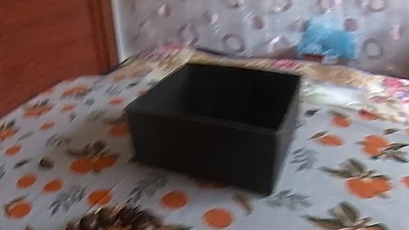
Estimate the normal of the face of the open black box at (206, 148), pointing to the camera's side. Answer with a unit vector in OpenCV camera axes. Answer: (-0.39, 0.45, -0.81)
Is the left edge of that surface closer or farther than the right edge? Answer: Farther
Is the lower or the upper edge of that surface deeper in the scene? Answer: The lower edge
